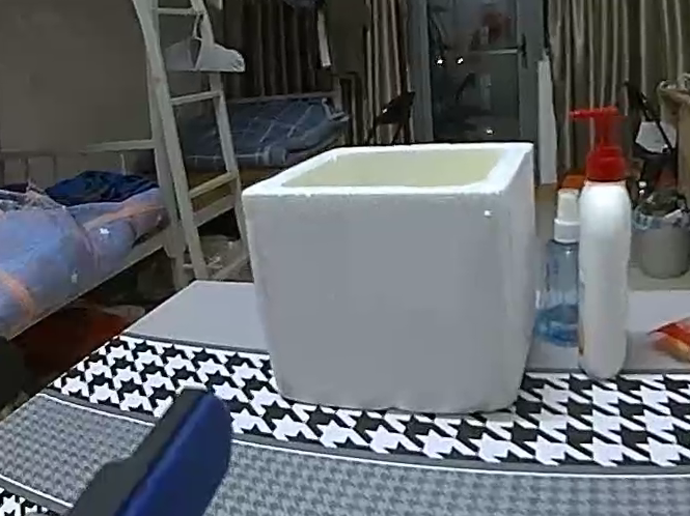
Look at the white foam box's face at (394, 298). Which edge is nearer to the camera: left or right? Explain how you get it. Normal (right, down, forward): x=-0.35, y=0.36, z=-0.86
Result: Right.
